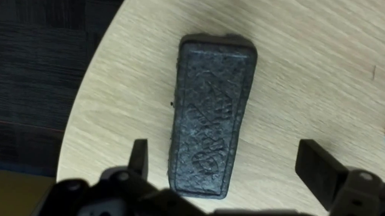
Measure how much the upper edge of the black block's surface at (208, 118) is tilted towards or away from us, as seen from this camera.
Towards us by 26 degrees
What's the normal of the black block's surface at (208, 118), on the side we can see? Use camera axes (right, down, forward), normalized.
x=-0.02, y=0.40, z=-0.92
